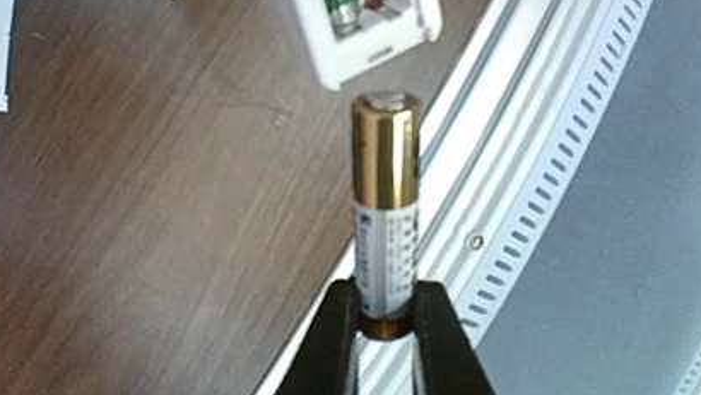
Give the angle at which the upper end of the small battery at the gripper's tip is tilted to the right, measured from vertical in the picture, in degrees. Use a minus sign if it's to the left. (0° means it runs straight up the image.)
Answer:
0
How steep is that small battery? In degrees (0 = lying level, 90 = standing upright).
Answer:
11°
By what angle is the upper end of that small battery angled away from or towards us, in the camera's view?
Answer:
Towards us by 36°
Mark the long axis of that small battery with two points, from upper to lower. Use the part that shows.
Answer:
(387, 93) and (385, 339)
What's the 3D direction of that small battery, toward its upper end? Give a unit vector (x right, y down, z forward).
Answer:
[-0.02, -0.84, -0.54]
